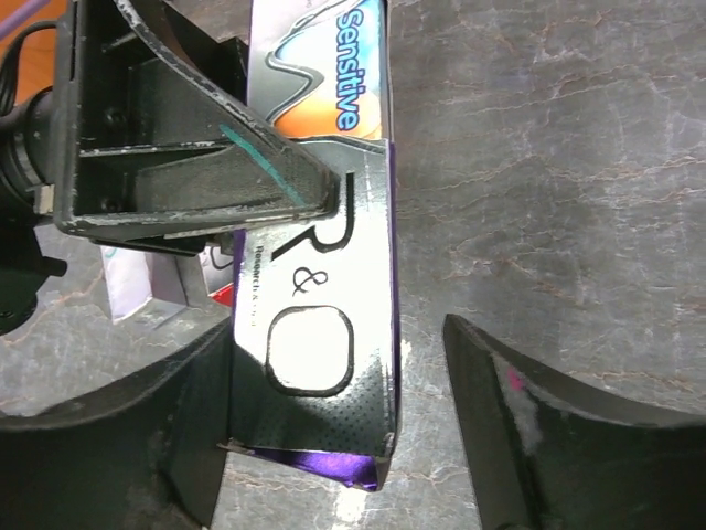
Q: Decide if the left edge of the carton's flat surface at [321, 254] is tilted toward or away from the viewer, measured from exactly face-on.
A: Away
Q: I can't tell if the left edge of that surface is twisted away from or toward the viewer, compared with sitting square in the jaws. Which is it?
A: Away
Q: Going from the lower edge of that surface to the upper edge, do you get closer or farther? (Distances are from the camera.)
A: Farther
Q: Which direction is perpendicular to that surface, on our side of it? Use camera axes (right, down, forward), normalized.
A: x=-0.36, y=-0.18, z=-0.92
